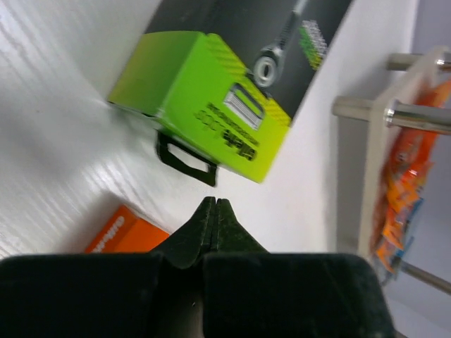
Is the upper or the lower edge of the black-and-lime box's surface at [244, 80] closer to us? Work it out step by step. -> Normal (right, down, forward): (0.66, 0.32, -0.68)
Result: upper
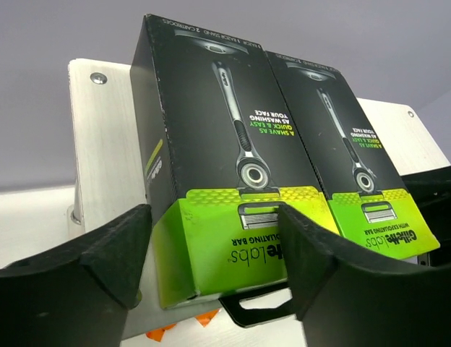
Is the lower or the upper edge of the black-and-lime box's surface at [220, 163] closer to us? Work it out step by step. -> Normal (right, down, forward): (0.43, -0.47, -0.77)
Result: lower
